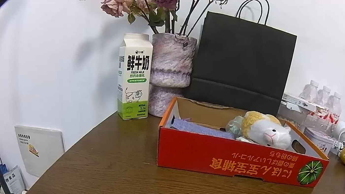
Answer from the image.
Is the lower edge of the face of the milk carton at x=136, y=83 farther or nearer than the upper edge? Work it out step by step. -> Normal (right, down, forward): (0.46, 0.24, -0.85)
Result: Farther
